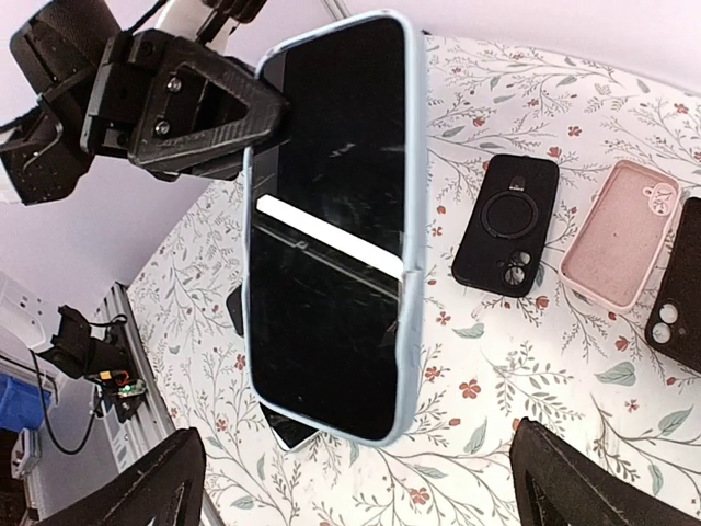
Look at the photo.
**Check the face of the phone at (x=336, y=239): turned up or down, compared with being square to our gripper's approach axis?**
up

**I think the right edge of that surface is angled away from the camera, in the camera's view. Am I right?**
nope

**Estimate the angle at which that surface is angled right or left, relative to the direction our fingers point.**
left by 36 deg

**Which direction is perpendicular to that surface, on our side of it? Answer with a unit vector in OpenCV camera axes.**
x=-0.57, y=0.04, z=-0.82

